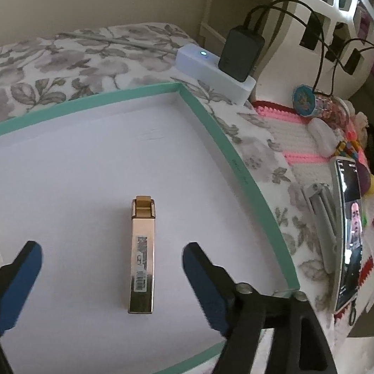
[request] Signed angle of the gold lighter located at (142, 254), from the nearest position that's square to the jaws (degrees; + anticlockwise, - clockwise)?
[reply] -5
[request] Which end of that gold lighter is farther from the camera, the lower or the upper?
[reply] upper
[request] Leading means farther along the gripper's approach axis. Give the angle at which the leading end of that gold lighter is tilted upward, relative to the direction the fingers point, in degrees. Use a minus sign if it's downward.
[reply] 48
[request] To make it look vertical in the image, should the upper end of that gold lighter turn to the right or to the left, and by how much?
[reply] turn it 2 degrees left
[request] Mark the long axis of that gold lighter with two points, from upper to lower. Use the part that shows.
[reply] (143, 195) and (139, 313)
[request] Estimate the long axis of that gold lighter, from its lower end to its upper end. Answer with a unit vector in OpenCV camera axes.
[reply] (-0.09, -0.89, 0.44)
